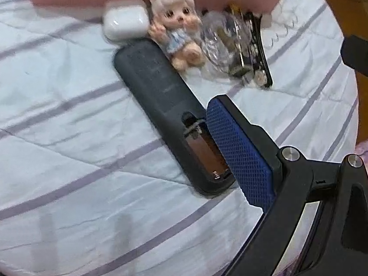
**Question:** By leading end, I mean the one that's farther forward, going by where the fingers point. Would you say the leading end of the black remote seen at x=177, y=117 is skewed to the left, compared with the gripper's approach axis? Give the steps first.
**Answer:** Ends: upper x=131, y=41; lower x=221, y=192
Axis, lower to upper (right, down, forward): [-0.51, -0.86, 0.07]
Fingers: [-0.30, -0.64, 0.70]
Result: Yes

